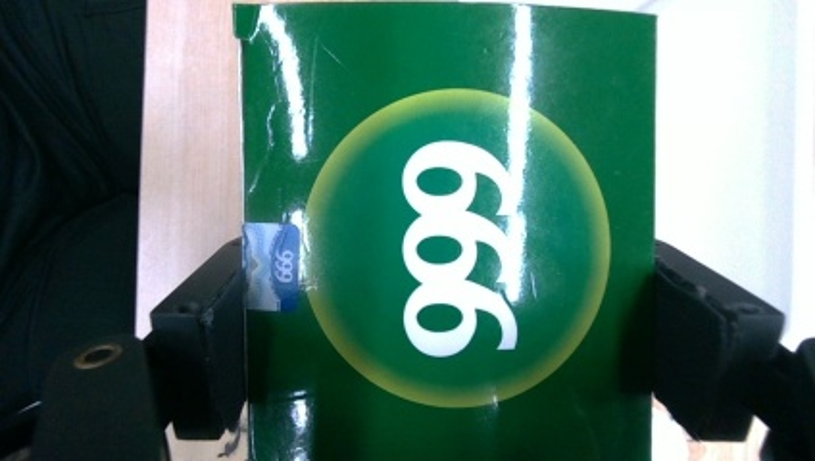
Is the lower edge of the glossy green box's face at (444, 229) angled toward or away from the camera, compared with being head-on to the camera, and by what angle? 3 degrees away
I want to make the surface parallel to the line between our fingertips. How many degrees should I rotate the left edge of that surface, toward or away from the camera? Turn it 2 degrees away from the camera
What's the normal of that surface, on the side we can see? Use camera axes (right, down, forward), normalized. [0.04, 0.05, -1.00]
